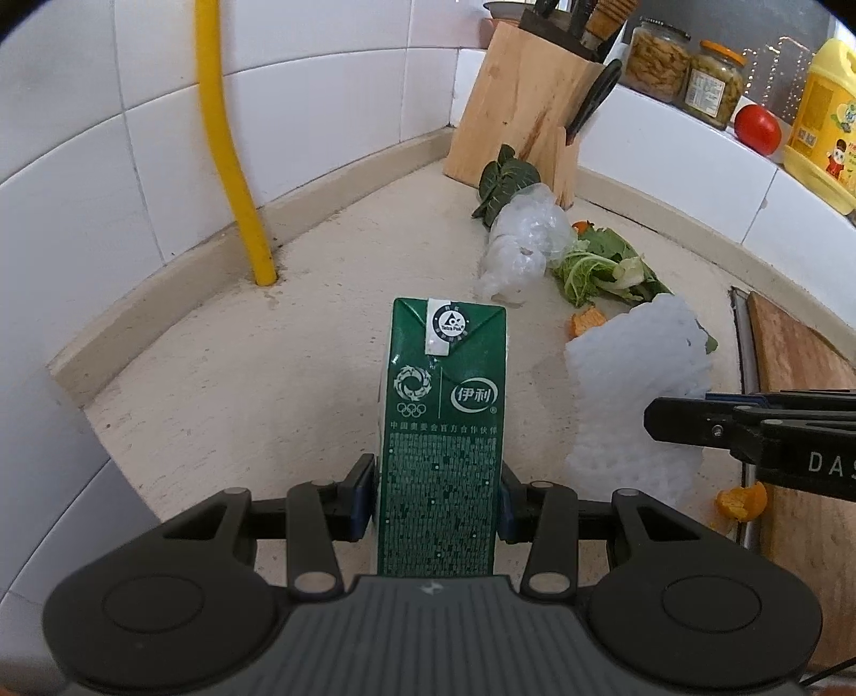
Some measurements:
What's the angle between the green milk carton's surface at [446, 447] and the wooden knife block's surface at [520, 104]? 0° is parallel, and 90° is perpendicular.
63°
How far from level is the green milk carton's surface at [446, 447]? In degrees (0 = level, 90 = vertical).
34°
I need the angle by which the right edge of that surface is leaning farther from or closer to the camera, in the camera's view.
5° farther from the camera
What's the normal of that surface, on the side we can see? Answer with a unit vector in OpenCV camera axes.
[0.04, -0.16, -0.99]
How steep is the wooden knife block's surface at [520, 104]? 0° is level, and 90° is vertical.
90°
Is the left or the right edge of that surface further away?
the left edge
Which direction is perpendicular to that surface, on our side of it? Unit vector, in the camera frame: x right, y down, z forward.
[-0.62, 0.53, -0.57]
